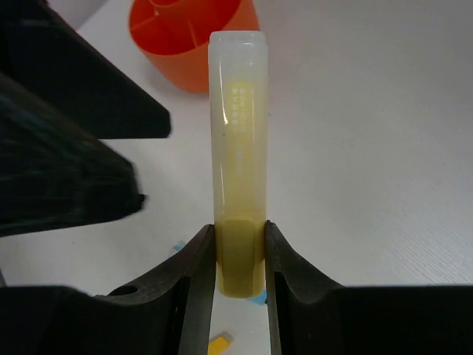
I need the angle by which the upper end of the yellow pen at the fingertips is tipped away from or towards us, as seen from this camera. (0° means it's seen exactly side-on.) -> 5° towards.
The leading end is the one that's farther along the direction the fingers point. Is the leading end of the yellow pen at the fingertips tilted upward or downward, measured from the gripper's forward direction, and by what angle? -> 48° up.
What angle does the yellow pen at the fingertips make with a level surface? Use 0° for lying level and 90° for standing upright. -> 24°.
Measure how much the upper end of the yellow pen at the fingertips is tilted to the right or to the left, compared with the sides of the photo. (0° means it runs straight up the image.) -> 1° left.
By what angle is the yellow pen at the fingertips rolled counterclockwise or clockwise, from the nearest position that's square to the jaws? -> 0°.
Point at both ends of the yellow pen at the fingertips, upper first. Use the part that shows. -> [236, 30] and [240, 297]
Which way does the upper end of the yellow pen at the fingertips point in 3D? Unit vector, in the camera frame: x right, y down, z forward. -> [-0.02, -0.99, -0.10]
